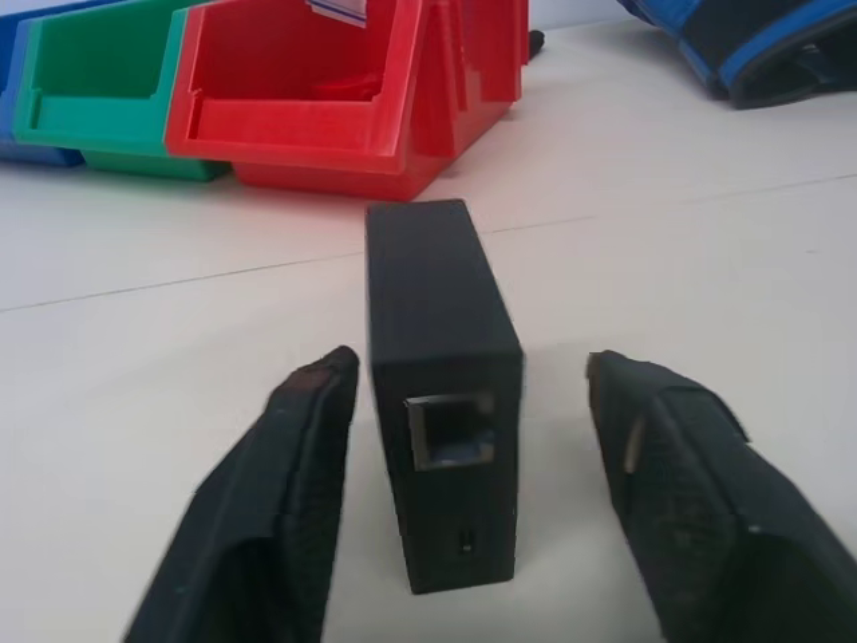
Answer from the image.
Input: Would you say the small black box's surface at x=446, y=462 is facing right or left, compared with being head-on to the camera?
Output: Right
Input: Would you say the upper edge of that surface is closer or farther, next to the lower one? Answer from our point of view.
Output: Closer
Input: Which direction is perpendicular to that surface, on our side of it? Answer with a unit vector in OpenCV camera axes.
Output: x=0.10, y=0.44, z=-0.89
